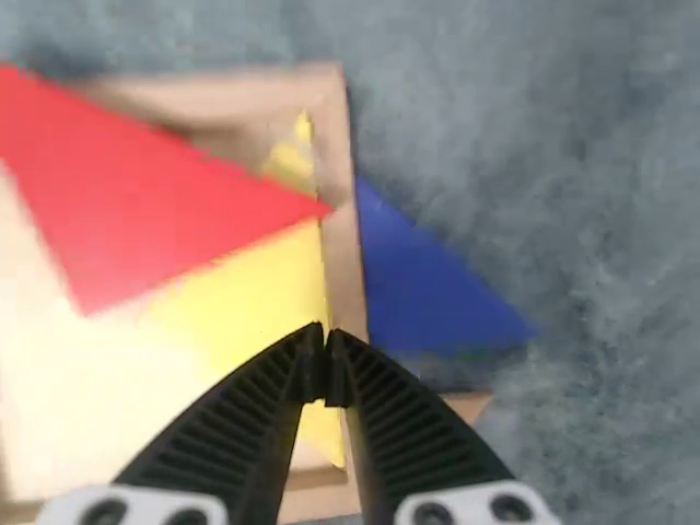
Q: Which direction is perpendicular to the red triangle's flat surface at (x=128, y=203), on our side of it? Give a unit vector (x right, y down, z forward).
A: (0.04, 0.14, -0.99)
